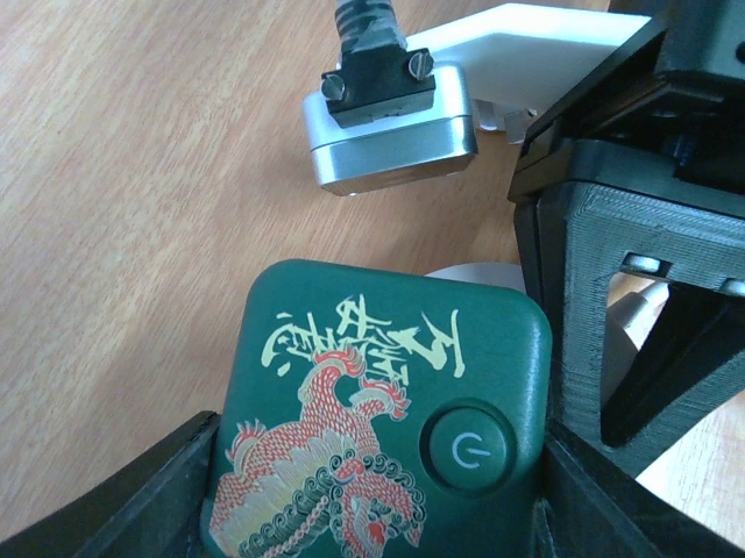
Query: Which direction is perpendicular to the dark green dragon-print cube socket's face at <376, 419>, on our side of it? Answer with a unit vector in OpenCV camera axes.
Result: x=-0.09, y=-0.19, z=-0.98
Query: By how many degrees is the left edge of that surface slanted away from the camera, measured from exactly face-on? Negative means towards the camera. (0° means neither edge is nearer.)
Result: 5
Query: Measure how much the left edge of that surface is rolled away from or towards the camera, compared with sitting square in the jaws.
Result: Away from the camera by 5 degrees
